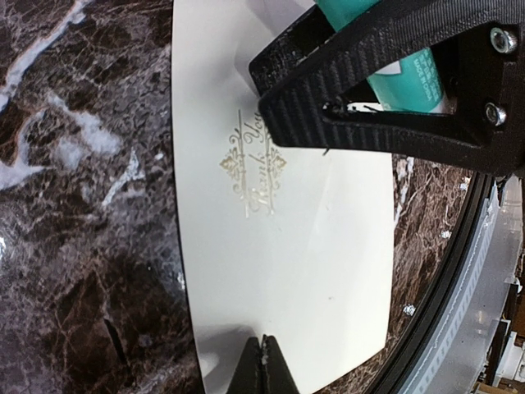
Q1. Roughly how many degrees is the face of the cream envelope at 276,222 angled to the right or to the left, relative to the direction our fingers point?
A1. 33 degrees to the right.

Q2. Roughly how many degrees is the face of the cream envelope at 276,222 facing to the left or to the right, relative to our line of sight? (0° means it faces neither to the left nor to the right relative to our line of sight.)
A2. 35 degrees to the right.

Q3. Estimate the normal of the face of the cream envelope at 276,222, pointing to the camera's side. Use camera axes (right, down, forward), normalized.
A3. x=0.53, y=0.03, z=-0.85

